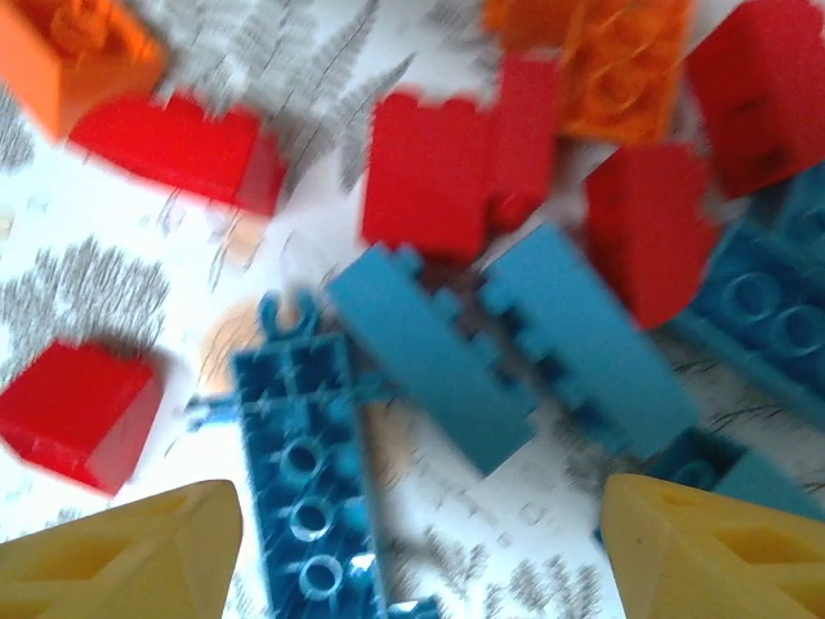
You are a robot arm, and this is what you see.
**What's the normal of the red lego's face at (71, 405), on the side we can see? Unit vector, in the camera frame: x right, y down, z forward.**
x=0.26, y=-0.57, z=-0.78

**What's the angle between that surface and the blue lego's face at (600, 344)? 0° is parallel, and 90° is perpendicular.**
41°.

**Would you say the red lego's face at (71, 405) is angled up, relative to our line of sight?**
Yes.

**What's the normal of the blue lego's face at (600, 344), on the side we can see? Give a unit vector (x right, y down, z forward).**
x=-0.07, y=0.01, z=-1.00

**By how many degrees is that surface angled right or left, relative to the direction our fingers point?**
Left by 4°.

